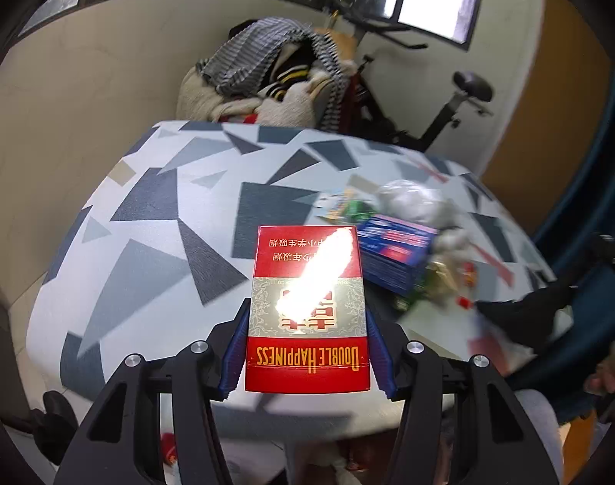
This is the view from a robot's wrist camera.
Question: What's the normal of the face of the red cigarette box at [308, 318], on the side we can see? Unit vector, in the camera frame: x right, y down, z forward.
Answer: x=0.01, y=-0.52, z=-0.85

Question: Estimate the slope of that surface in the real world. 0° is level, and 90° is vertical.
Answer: 14 degrees

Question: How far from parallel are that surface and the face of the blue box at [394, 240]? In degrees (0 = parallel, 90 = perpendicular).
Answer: 27 degrees

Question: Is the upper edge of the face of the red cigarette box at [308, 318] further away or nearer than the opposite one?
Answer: further away

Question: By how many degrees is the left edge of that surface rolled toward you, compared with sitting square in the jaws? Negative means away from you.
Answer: -1

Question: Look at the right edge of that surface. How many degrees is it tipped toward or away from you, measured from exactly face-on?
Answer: 0 degrees

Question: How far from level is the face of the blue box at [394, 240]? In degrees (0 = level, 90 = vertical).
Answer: 23 degrees

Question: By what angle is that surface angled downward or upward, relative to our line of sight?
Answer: upward by 57 degrees

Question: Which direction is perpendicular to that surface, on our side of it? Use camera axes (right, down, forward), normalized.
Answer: x=-0.13, y=-0.83, z=-0.54

